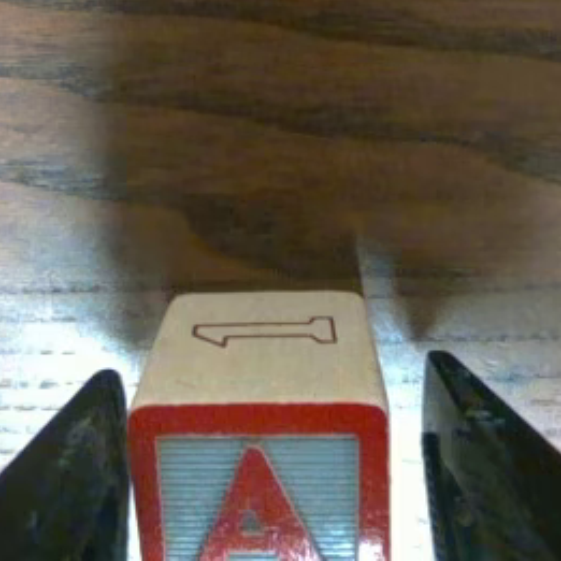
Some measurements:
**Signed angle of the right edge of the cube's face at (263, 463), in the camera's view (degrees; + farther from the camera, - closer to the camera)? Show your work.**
Normal (right, down, forward): x=-0.02, y=0.37, z=-0.93
Result: -3

